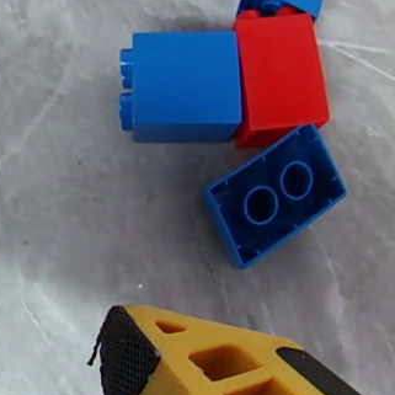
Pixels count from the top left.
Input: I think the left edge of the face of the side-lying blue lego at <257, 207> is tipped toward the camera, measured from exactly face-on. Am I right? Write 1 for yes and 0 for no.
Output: 1
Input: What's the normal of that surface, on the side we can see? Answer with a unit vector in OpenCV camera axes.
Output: [0.08, -0.06, -0.99]
